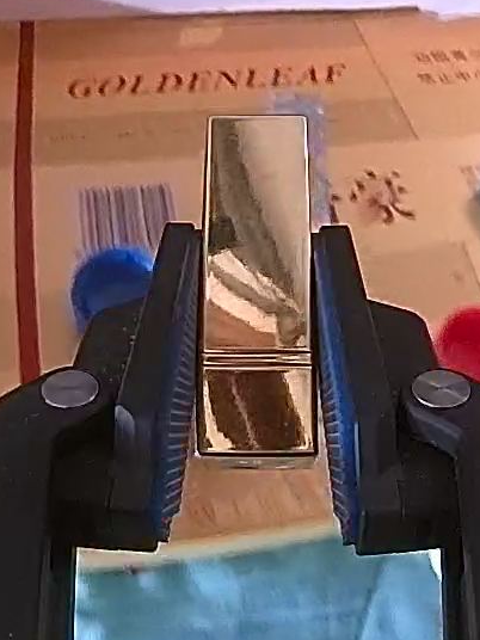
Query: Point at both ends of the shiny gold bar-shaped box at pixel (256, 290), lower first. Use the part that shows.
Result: (252, 463) and (260, 115)
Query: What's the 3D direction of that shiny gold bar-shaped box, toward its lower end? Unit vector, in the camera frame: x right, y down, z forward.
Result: (-0.03, 0.96, -0.27)
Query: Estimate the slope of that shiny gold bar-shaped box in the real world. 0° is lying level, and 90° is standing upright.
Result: 13 deg
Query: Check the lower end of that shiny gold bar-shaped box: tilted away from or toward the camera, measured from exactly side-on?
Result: toward
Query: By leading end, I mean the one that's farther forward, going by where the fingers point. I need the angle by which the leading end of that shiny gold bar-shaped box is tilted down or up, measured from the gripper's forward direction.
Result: 38 deg up
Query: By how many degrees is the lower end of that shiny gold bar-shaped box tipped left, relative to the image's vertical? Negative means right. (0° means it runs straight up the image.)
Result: 1
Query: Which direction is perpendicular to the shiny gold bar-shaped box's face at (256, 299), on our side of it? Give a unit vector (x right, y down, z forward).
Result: (0.03, -0.27, -0.96)
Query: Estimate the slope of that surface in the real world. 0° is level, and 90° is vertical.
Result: 14 deg
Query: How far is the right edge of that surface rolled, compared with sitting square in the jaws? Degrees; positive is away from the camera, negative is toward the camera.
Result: 2
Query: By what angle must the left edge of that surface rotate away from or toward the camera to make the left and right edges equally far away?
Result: turn it 3 deg away from the camera
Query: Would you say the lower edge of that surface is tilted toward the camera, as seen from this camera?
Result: yes
